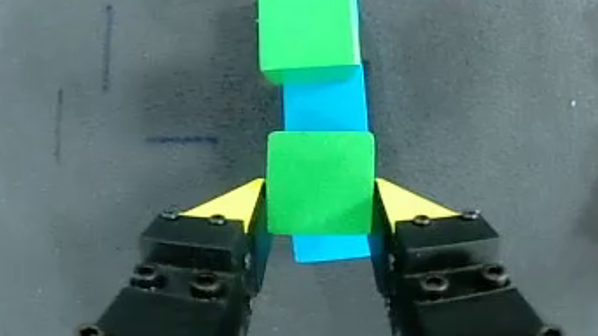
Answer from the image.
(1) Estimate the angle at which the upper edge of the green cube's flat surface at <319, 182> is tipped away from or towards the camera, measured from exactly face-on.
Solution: towards by 8 degrees
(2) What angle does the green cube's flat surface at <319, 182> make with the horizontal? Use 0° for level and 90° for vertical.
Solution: 2 degrees
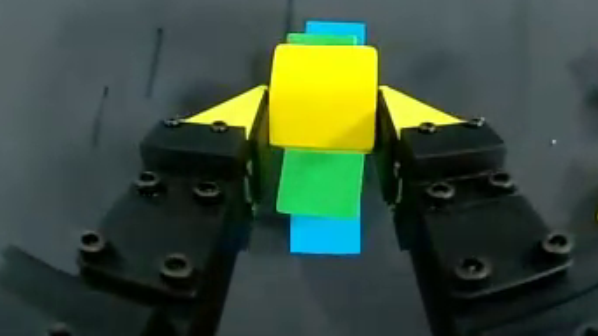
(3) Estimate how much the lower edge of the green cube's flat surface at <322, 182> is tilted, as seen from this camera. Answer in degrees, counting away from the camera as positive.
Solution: -2
